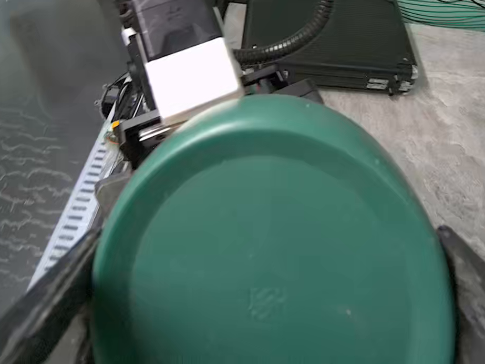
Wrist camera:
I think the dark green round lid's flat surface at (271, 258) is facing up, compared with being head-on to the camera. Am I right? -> No.
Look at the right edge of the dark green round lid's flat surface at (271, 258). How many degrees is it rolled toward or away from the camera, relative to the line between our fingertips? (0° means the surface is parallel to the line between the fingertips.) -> 2° toward the camera.
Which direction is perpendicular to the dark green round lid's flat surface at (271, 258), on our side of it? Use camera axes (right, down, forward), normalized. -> x=-0.10, y=0.37, z=-0.92
